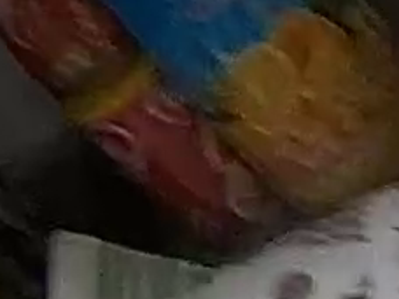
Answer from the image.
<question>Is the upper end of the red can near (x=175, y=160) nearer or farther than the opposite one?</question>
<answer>nearer</answer>
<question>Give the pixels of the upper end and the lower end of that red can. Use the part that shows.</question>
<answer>(x=92, y=73) and (x=261, y=244)</answer>
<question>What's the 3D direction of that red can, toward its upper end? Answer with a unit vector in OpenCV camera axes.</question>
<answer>[-0.66, -0.63, -0.41]</answer>
